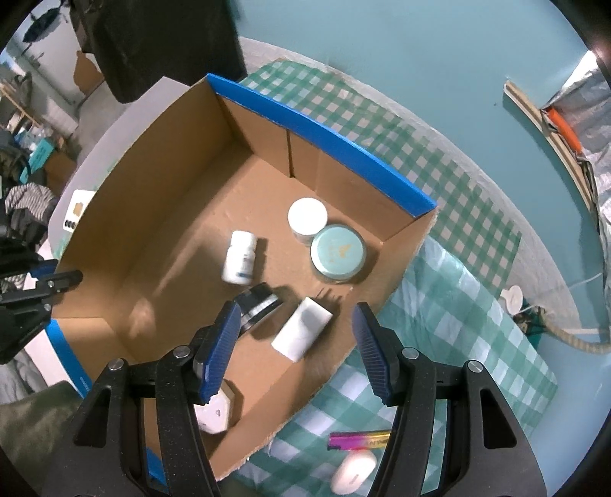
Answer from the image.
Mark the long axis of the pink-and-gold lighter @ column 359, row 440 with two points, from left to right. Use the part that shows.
column 327, row 441 and column 390, row 436
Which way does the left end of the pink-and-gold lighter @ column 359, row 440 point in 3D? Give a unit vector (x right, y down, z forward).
(-1.00, -0.06, -0.01)
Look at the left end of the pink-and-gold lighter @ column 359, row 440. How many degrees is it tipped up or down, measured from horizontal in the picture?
Down by 5°
